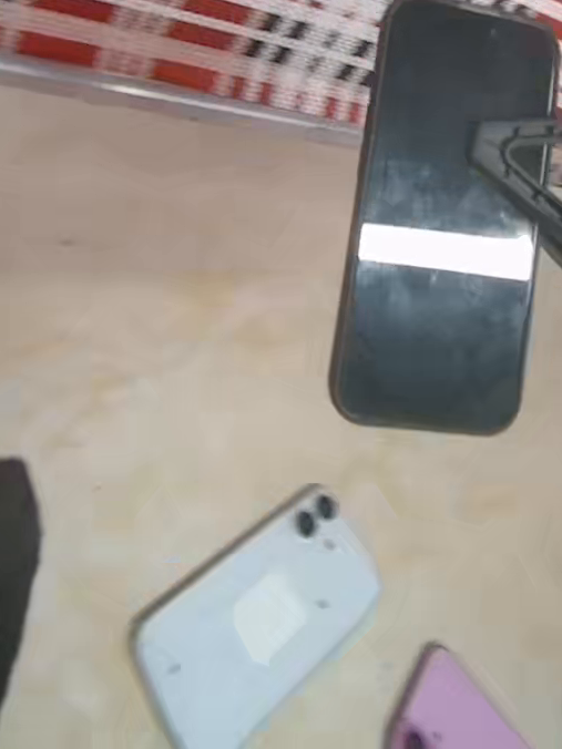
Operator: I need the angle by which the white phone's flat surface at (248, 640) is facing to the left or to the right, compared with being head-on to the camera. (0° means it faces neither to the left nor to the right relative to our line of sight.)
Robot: 26 deg right.
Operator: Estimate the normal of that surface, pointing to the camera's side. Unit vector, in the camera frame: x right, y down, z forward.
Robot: (0.44, -0.49, -0.75)
